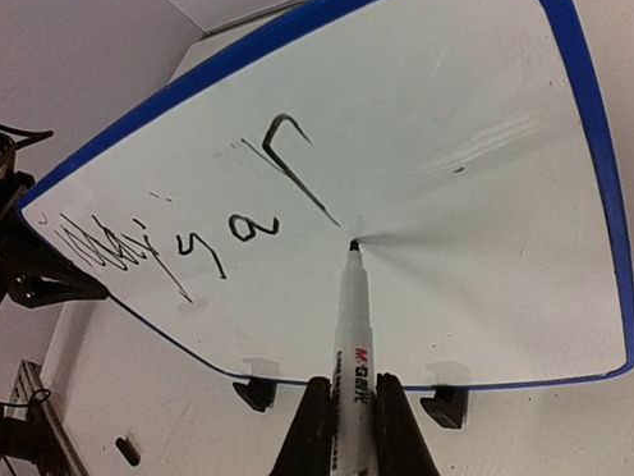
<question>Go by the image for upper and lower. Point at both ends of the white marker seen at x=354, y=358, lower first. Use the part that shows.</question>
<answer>x=352, y=475 and x=356, y=241</answer>
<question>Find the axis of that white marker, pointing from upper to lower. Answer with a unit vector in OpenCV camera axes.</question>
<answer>x=-0.09, y=0.50, z=-0.86</answer>
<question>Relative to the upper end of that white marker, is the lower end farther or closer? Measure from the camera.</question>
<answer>Closer</answer>
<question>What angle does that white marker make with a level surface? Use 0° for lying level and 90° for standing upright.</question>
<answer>28°</answer>
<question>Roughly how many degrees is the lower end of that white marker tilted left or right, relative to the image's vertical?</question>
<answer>Left by 1°</answer>
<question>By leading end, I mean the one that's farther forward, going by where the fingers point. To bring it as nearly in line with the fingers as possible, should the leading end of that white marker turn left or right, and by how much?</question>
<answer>Turn it left by 1°</answer>
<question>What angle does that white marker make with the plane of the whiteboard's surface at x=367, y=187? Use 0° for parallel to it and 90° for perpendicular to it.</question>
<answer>63°</answer>
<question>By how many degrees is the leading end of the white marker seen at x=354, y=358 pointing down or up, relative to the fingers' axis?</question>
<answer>Down by 5°</answer>
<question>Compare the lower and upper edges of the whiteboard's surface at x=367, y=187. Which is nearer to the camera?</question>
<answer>Upper</answer>
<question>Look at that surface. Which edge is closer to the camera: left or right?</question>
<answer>Right</answer>
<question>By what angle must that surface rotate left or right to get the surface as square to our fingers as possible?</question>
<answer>Turn it right by 14°</answer>
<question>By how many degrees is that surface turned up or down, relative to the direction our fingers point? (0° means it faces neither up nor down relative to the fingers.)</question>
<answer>Down by 19°</answer>
